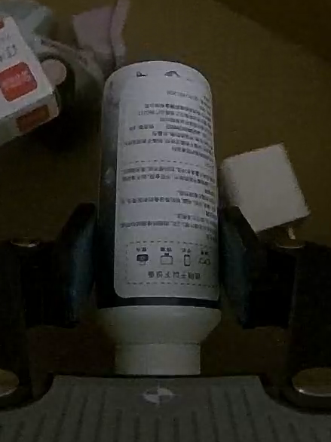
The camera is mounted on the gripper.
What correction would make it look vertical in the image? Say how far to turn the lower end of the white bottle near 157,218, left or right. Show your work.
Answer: Ends: lower 159,375; upper 155,61
Result: turn it 1° left
